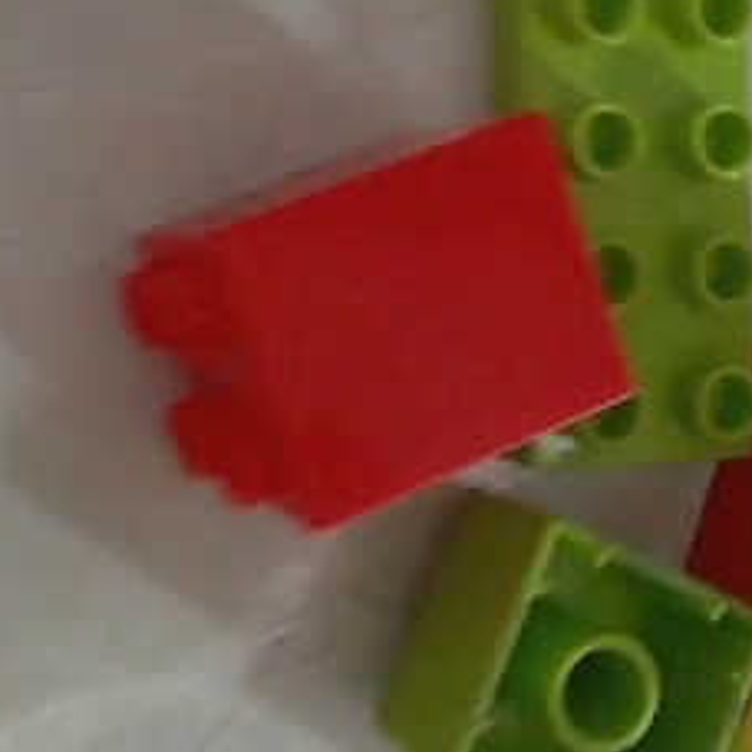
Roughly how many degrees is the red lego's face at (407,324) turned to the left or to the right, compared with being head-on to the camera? 24° to the right.
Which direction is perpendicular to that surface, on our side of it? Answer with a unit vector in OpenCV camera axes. x=0.39, y=0.10, z=-0.92
